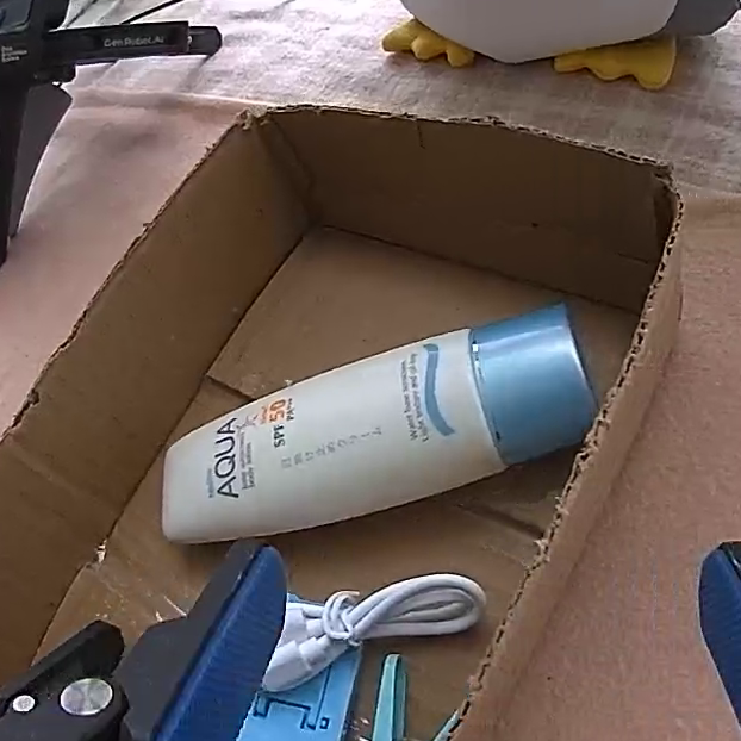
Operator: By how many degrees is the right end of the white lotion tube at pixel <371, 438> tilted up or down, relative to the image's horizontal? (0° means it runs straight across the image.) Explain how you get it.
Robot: Ends: right <585, 362>; left <157, 512>
Result: 19 deg up
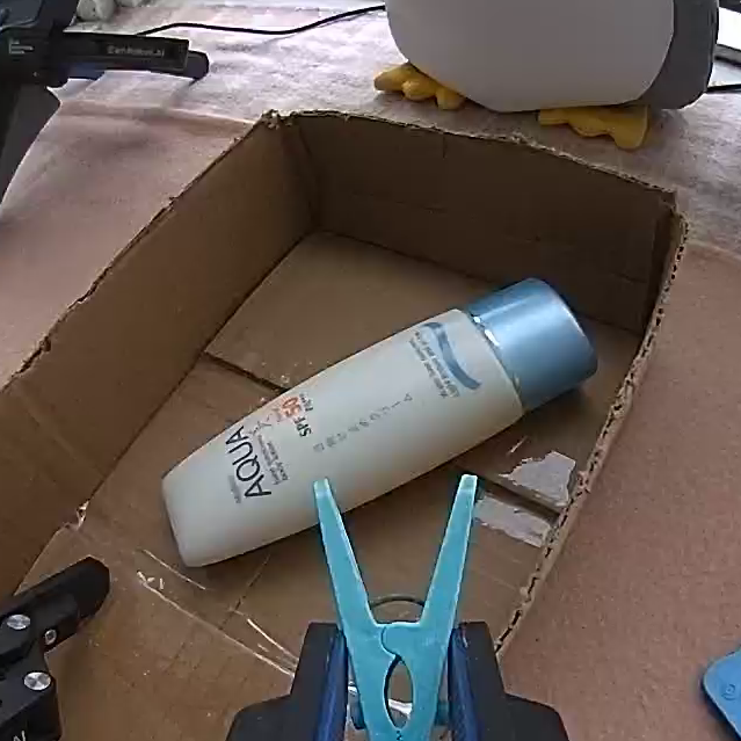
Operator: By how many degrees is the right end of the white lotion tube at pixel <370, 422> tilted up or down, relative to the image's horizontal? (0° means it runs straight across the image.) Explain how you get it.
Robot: Ends: right <577, 318>; left <165, 528>
Result: 27 deg up
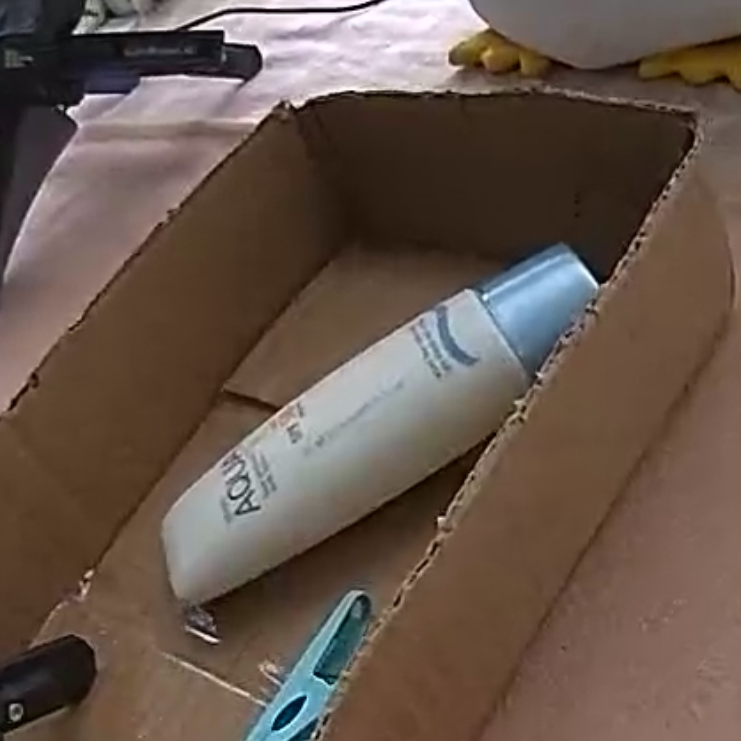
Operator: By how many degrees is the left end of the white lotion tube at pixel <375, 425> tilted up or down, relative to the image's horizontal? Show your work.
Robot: Ends: left <167, 583>; right <593, 277>
Result: 36 deg down
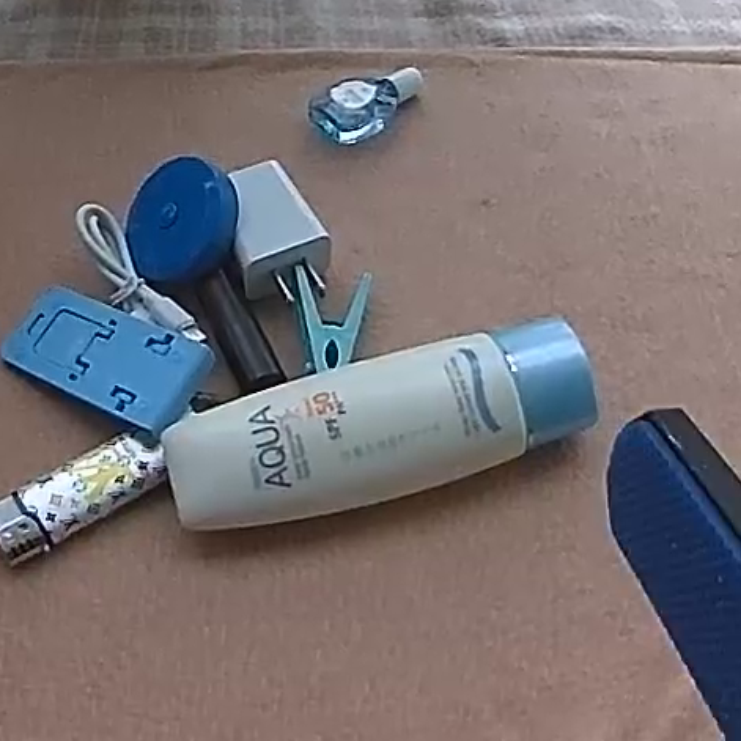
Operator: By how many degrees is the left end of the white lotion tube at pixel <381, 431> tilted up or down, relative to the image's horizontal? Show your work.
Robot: Ends: left <170, 485>; right <589, 366>
Result: 16 deg down
